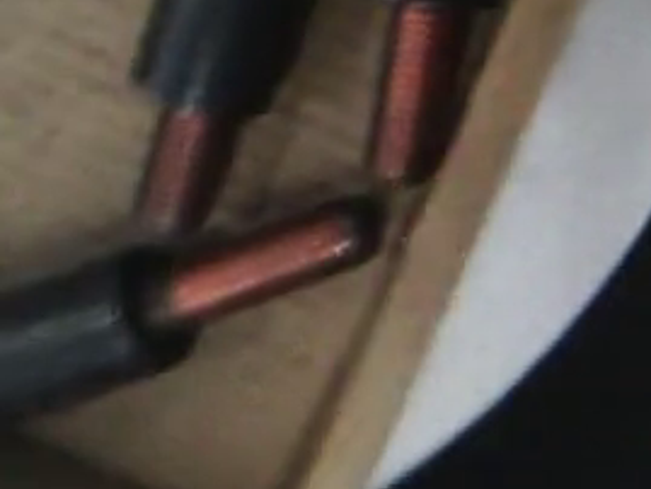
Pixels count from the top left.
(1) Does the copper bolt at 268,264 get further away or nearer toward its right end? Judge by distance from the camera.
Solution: Nearer.
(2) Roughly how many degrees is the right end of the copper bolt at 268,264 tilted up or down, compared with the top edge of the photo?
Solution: 21 degrees up.
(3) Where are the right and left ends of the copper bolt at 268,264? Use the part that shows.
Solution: 382,219 and 143,312
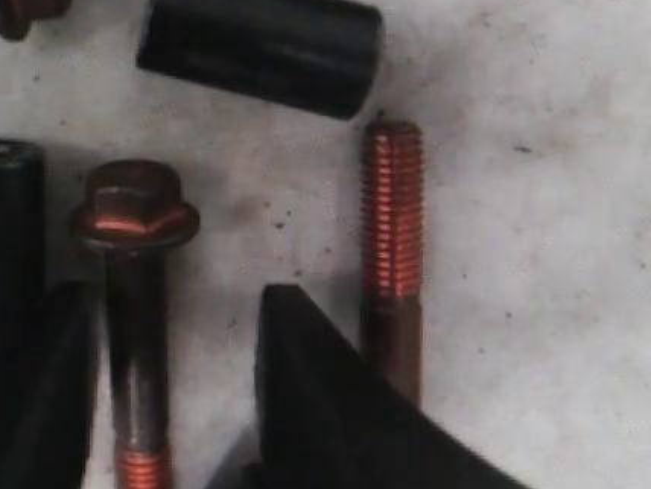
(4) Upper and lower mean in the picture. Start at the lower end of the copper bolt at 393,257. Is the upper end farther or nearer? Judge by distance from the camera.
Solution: Nearer.
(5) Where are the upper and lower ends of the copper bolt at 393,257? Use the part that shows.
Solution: 394,122 and 392,401
